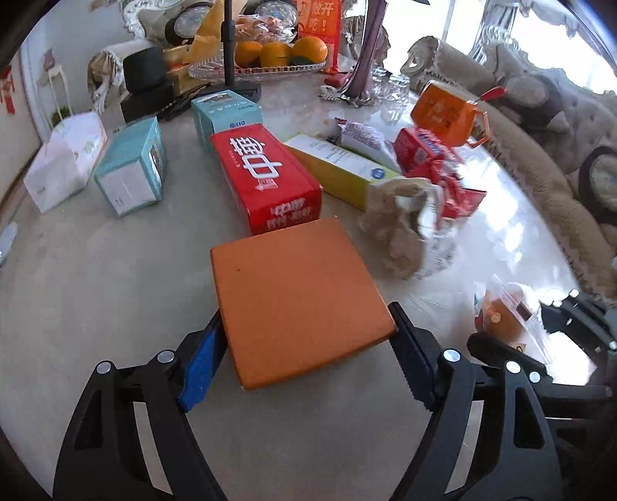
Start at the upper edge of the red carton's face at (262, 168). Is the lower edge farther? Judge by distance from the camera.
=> no
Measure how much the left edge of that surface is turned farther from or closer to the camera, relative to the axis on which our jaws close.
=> 5 degrees closer
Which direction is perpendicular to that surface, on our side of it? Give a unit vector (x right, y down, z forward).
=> (0.10, -0.57, -0.82)
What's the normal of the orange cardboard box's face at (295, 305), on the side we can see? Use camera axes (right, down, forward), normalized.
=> (0.10, -0.59, -0.80)
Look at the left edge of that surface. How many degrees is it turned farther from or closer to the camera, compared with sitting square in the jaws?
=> 5 degrees closer
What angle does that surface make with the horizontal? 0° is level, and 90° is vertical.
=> 1 degree
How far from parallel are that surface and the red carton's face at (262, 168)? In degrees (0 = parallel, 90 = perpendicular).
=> 1 degree
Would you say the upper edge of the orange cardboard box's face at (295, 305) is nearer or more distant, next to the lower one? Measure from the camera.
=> more distant
